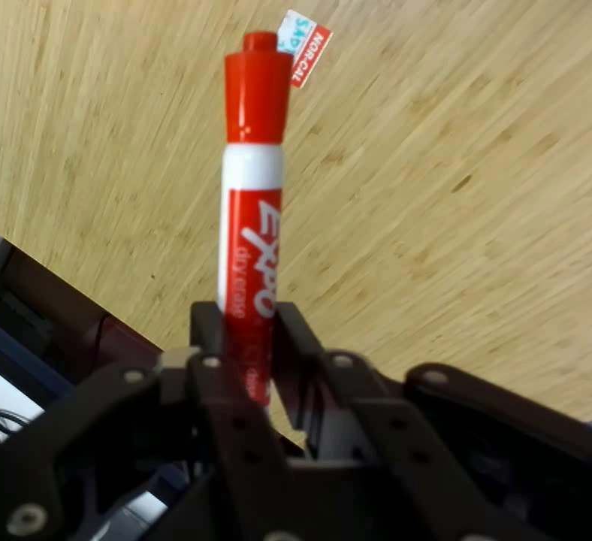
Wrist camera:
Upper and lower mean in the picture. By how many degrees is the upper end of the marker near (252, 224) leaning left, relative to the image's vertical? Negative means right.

-2

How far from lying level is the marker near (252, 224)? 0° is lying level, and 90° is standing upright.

27 deg.

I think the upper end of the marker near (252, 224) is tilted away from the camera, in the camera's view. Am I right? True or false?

False.

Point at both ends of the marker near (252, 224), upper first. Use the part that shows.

(258, 32) and (245, 403)

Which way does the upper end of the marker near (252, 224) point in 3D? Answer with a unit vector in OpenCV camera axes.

[0.05, -0.97, -0.23]

